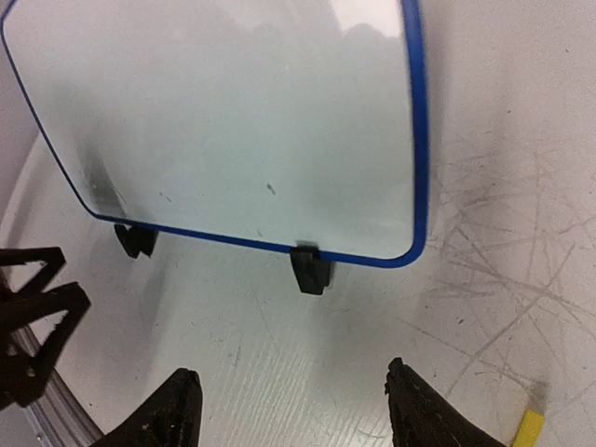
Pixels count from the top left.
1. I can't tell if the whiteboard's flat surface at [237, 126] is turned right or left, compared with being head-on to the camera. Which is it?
left
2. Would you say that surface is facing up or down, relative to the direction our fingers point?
down
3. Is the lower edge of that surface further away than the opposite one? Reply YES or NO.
YES
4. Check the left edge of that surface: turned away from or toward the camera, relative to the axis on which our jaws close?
away
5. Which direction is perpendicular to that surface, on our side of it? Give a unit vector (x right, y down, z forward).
[-0.39, 0.62, -0.67]
